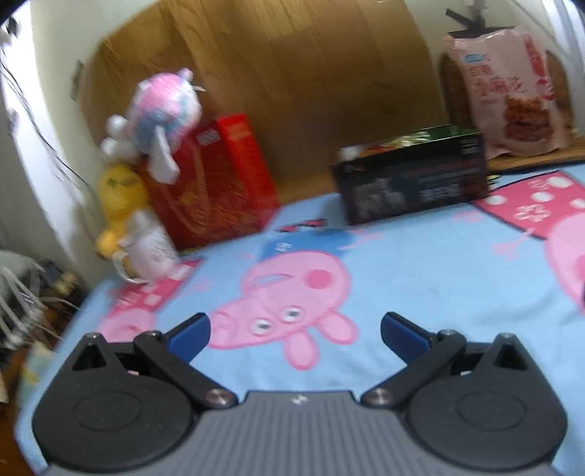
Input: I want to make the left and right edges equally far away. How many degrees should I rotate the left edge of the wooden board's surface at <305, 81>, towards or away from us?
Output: turn it towards us by 7 degrees
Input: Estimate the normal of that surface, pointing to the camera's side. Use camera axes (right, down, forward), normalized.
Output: (-0.16, 0.50, -0.85)
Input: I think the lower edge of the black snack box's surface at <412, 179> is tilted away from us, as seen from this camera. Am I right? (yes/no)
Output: yes
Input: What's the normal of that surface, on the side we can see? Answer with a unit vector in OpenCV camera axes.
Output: (-0.19, 0.44, -0.88)
